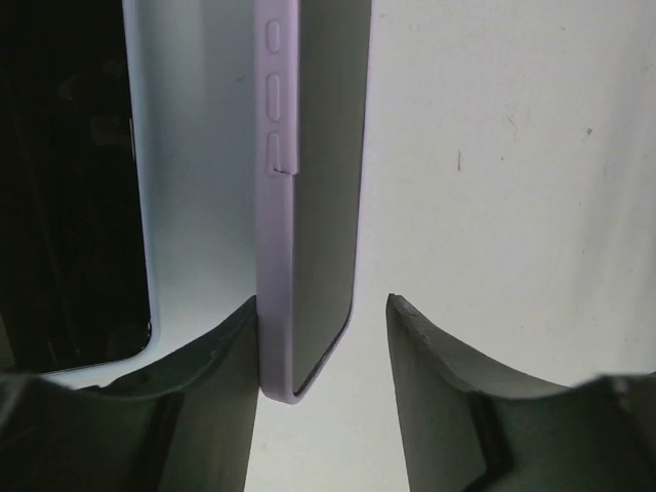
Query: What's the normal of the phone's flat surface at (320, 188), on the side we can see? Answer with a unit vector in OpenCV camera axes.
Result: [0.96, 0.12, -0.26]
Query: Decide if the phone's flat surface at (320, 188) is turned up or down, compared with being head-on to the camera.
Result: Down
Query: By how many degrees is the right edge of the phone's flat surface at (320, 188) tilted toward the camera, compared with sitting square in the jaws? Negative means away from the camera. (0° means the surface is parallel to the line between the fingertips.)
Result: -74
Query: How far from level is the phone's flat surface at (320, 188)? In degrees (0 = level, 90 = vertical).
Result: 48 degrees
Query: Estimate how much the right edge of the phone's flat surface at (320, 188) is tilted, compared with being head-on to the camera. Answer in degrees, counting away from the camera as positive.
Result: 73
